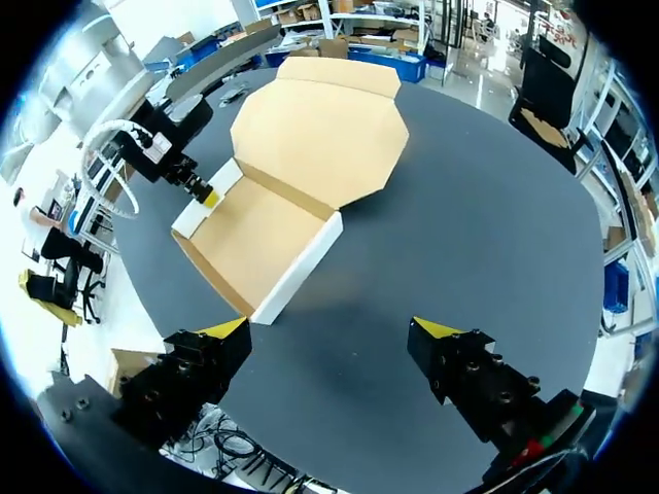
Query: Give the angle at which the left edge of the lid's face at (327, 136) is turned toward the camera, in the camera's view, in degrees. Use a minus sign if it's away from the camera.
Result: -29
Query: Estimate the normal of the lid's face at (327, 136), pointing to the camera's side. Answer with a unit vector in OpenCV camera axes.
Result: (-0.44, 0.04, -0.90)
